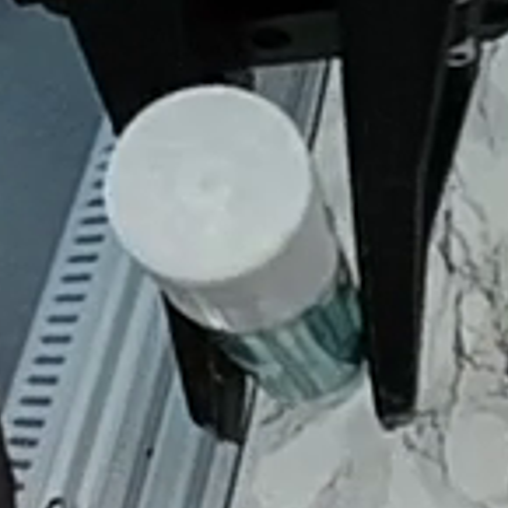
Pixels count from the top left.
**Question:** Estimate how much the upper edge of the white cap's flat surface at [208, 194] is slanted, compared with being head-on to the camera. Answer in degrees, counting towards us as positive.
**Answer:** -8

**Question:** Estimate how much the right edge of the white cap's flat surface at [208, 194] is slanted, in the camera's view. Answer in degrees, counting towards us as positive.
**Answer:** 7

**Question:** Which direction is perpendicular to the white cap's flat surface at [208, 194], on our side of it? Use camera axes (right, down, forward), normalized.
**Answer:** [-0.09, -0.09, -0.99]

